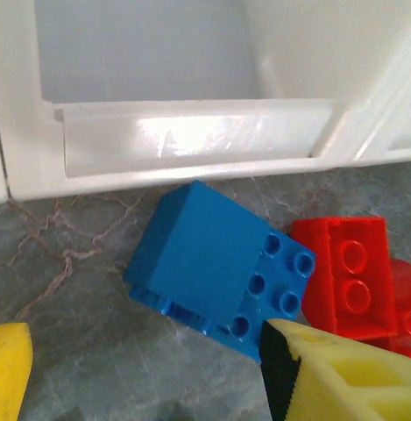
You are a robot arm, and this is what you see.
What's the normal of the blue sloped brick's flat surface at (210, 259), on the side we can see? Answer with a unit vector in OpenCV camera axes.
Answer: (0.46, -0.12, -0.88)
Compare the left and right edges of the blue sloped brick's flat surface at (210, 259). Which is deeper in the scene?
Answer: the right edge
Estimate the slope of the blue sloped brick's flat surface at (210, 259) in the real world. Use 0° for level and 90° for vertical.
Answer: 2 deg
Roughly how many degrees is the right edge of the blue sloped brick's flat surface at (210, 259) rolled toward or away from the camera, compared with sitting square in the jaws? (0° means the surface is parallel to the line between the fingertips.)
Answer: away from the camera by 18 deg
